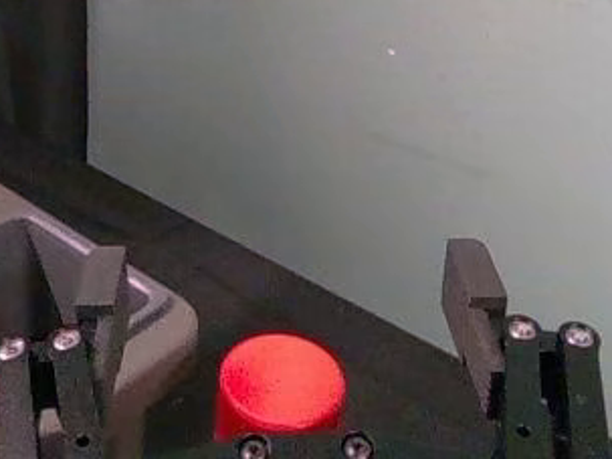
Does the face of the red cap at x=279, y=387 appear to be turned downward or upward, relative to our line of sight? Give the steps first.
Normal (right, down, forward): x=0.06, y=-0.78, z=-0.62
Result: up

